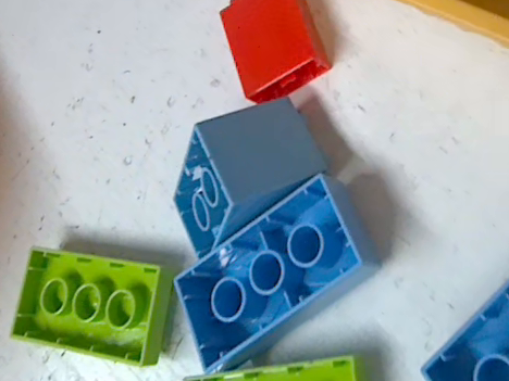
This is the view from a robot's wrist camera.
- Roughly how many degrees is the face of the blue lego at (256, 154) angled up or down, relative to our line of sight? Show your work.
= Normal (right, down, forward): [0.25, -0.50, -0.83]
Result: 34° up
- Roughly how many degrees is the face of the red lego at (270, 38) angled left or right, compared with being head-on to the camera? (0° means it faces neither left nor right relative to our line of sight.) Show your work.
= Normal (right, down, forward): [-0.42, -0.19, -0.89]
Result: 25° left
